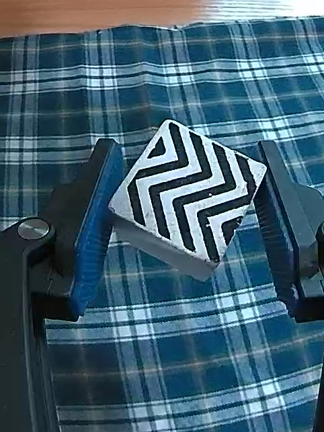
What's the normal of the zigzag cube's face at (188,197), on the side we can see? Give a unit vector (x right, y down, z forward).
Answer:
[0.04, -0.47, -0.88]
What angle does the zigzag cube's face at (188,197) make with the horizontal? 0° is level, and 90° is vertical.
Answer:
7°.
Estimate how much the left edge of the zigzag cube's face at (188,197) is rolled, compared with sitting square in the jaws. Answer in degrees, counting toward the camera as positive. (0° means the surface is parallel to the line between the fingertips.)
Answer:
4
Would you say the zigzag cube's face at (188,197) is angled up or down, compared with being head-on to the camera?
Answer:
Up.
